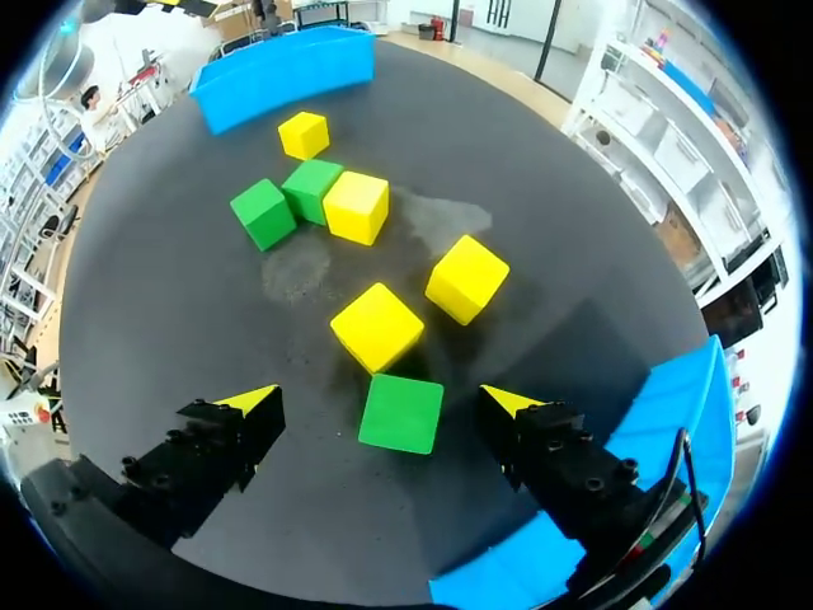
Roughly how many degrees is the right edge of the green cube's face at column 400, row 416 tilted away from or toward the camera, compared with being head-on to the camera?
2 deg away
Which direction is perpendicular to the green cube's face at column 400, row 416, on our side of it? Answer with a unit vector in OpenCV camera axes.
x=0.04, y=-0.39, z=-0.92
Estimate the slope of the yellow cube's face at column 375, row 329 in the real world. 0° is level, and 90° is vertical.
6 deg
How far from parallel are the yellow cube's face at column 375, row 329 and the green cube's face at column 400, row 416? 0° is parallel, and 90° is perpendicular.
8 deg
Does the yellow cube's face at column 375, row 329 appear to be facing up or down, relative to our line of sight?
up
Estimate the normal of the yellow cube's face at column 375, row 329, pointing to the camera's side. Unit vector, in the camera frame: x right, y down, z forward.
x=0.05, y=-0.26, z=-0.96
